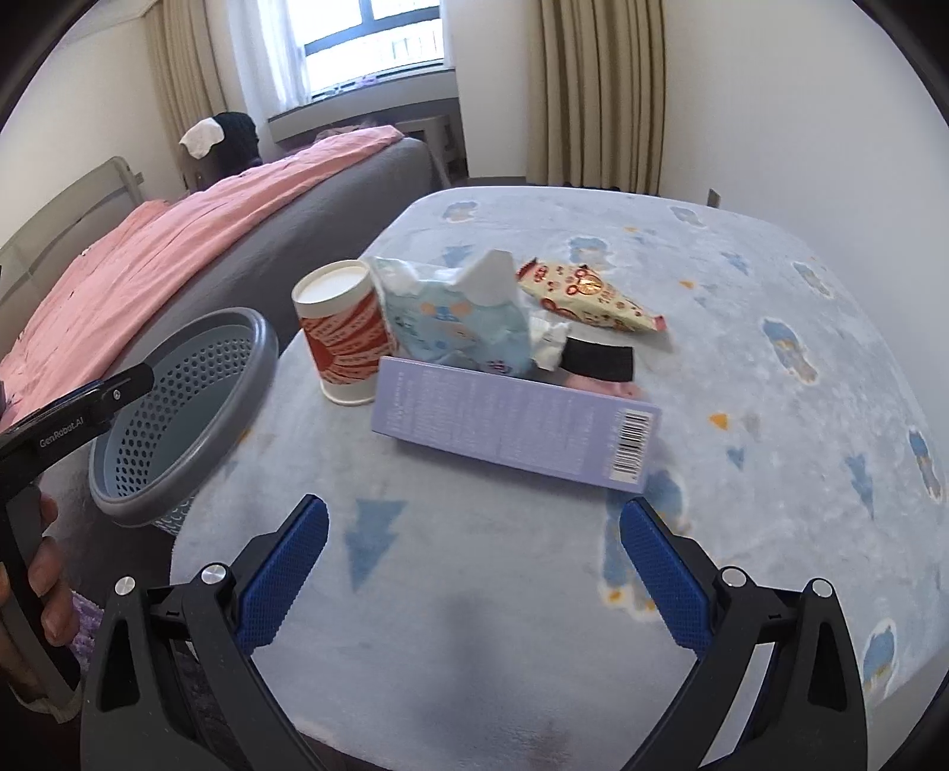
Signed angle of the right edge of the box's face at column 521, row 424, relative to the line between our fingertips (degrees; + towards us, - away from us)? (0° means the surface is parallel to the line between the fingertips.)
17

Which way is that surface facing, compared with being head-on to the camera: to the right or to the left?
left

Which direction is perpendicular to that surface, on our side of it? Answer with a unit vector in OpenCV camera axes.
(-0.30, -0.02, -0.95)

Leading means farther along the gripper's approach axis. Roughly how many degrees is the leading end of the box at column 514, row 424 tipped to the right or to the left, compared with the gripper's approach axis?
71 degrees left

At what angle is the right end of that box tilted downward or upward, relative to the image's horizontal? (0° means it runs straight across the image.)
13 degrees down

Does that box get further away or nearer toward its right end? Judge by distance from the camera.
nearer

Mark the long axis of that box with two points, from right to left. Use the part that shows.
column 654, row 454 and column 374, row 392

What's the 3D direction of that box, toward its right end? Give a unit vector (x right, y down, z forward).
(0.94, 0.19, -0.29)

